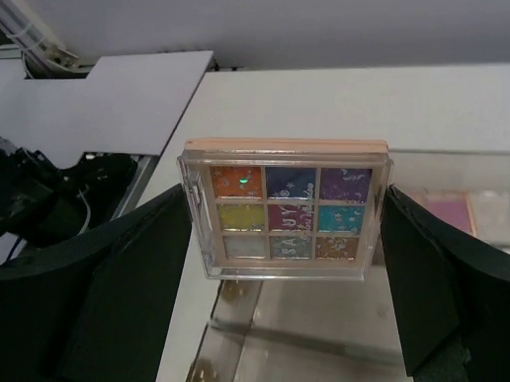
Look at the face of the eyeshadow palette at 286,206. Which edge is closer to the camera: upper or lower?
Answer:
The upper edge
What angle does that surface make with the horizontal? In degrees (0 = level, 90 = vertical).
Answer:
74°
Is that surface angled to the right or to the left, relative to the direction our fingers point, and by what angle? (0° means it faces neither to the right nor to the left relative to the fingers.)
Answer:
0°
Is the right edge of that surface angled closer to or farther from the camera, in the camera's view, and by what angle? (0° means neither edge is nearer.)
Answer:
Closer to the camera by 3°
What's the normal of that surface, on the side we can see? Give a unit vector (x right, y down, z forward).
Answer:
(-0.10, 0.67, -0.74)
